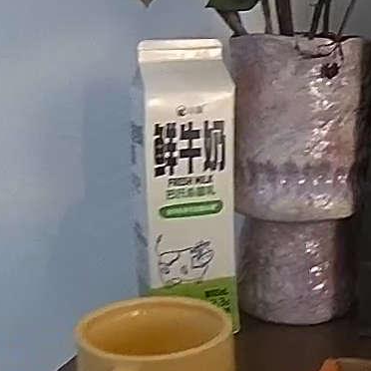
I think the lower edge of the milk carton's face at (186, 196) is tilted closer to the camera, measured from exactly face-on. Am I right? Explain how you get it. Normal (right, down, forward): x=0.24, y=0.16, z=-0.96
Result: No
